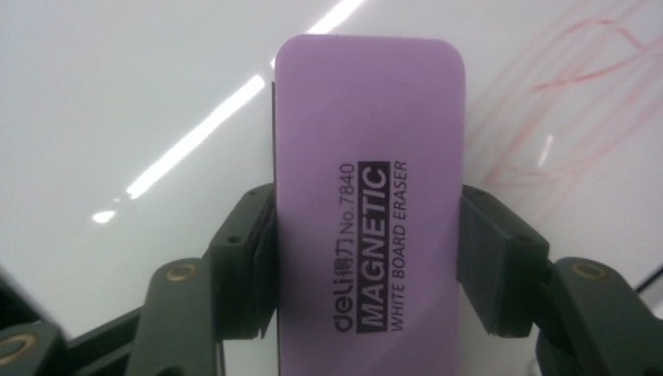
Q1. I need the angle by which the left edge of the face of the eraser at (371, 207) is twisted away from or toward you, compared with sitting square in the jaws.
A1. 5 degrees toward

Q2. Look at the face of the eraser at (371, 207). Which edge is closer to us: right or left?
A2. left

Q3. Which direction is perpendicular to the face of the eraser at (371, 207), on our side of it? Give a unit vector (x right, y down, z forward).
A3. x=0.09, y=0.05, z=-0.99

